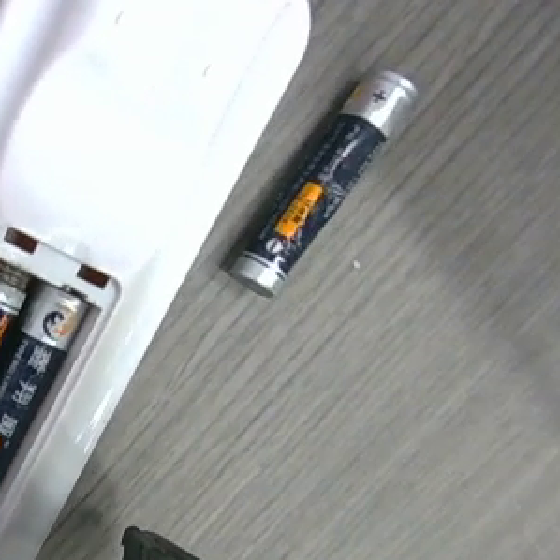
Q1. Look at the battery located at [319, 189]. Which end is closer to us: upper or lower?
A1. The lower end

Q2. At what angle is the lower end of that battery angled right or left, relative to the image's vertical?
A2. 36° left

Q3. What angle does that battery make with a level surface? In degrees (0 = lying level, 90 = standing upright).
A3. 0°

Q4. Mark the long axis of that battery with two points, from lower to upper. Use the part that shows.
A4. [248, 287] and [402, 76]

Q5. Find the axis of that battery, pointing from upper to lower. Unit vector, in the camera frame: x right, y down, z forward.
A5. (-0.55, 0.81, -0.19)

